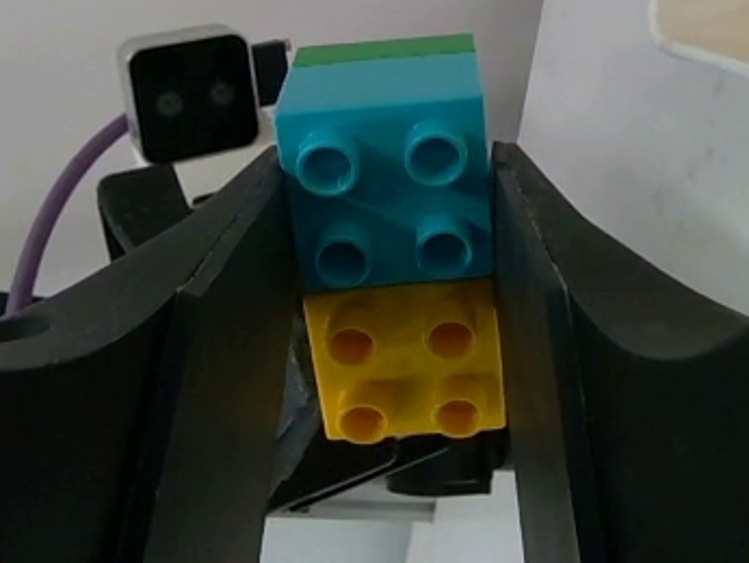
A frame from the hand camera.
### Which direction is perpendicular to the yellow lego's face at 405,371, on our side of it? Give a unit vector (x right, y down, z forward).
x=-0.02, y=0.48, z=-0.88

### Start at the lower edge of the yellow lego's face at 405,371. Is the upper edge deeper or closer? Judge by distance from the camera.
Closer.

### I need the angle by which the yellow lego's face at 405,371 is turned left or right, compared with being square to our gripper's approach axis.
3° right.

